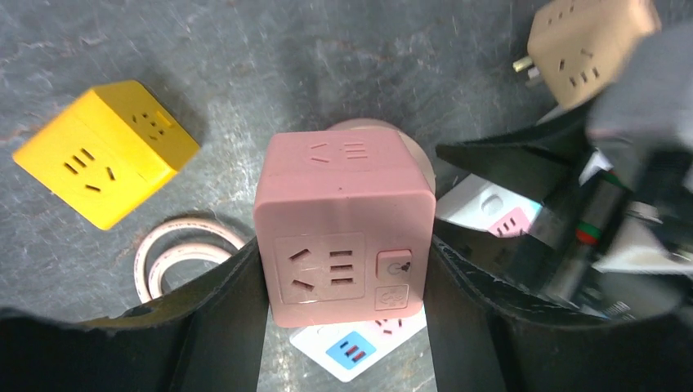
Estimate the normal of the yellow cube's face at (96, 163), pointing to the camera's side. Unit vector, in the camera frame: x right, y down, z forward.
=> [0.14, 0.36, -0.92]
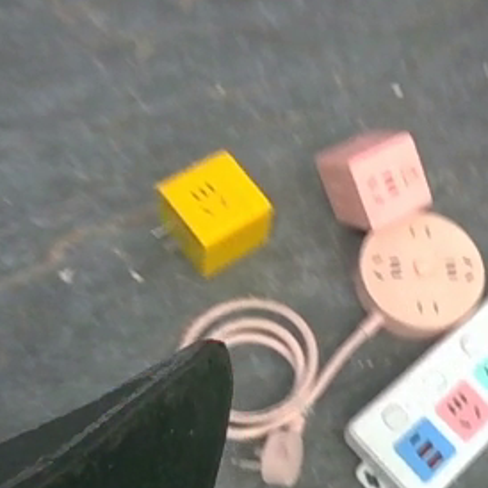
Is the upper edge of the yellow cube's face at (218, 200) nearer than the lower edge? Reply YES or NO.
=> NO
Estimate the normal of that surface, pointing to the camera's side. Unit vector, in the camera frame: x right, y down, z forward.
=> [0.05, -0.44, -0.90]
